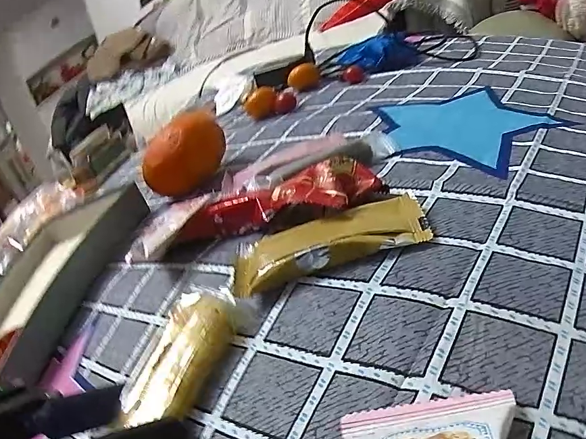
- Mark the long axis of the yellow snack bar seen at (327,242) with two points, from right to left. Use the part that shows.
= (426,213) and (230,279)
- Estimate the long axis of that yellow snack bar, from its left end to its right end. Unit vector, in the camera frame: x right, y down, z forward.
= x=0.95, y=-0.31, z=-0.06
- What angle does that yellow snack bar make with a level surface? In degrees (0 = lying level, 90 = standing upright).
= 4 deg
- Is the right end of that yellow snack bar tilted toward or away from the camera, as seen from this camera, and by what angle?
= 0 deg
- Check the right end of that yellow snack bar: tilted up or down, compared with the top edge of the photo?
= up
